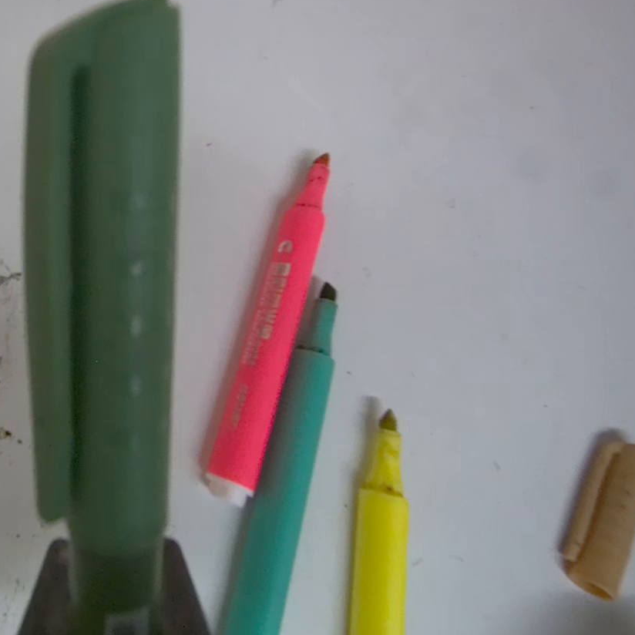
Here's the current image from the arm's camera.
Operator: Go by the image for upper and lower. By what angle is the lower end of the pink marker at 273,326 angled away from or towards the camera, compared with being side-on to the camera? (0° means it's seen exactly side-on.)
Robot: 20 degrees towards.
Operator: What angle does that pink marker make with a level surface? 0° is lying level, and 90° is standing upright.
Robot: 0 degrees.
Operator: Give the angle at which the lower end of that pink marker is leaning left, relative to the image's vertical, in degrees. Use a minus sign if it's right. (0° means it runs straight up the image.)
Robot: 15
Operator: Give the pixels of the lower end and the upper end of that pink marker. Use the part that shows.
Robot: 226,499 and 320,152
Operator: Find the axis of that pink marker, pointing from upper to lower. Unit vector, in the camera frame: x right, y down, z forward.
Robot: (-0.24, 0.91, -0.34)
